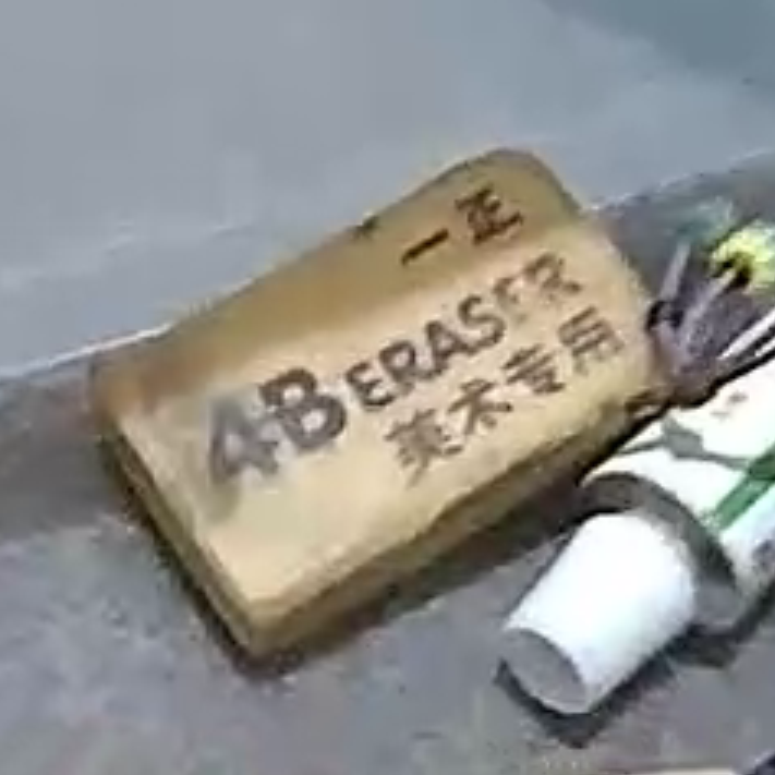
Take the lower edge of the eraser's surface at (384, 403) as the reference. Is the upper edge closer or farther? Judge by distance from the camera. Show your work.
Normal (right, down, forward): (0.08, -0.44, -0.89)
Result: Farther
